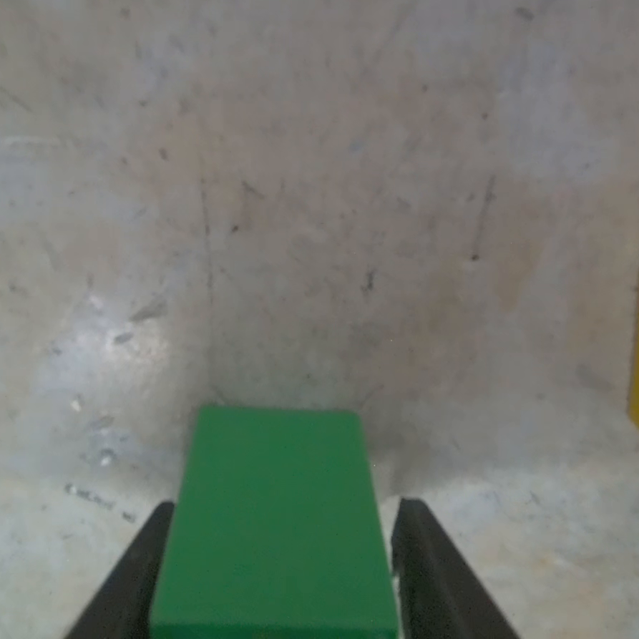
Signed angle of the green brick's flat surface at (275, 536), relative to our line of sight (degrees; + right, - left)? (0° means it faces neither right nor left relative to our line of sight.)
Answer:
4
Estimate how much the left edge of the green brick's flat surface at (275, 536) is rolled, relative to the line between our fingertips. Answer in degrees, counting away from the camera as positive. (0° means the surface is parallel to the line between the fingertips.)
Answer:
-4
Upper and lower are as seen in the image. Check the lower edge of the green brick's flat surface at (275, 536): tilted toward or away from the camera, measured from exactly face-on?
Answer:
toward the camera
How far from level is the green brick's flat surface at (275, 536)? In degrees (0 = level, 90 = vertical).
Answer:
87 degrees
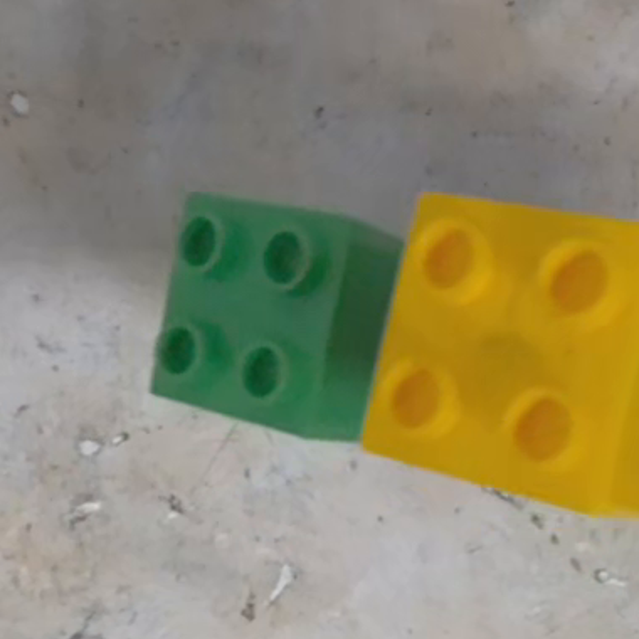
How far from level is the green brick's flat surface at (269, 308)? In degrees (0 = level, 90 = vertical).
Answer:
33 degrees
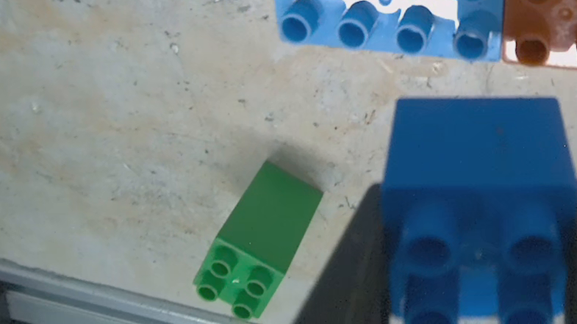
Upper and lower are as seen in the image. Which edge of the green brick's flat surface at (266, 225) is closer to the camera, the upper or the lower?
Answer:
the lower edge
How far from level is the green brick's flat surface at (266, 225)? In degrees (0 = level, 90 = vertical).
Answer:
86 degrees
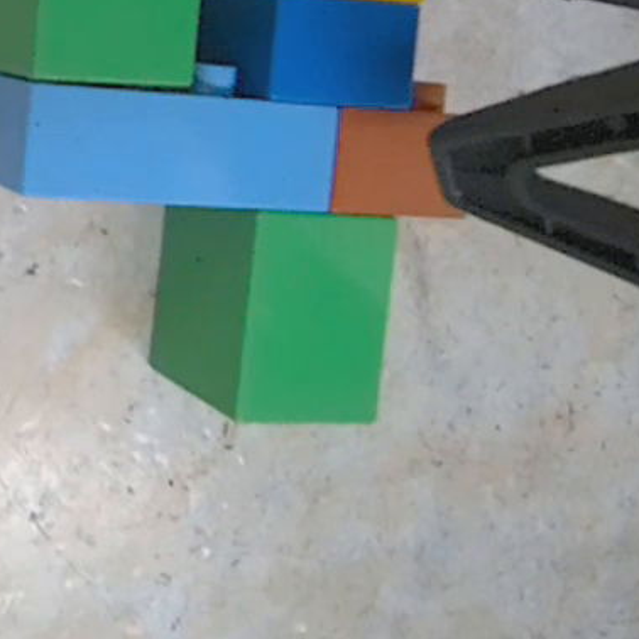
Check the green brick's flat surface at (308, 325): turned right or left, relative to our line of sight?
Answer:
right
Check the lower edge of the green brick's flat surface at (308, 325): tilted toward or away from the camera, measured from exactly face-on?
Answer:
away from the camera
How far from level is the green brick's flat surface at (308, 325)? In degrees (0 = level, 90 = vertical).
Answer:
7 degrees
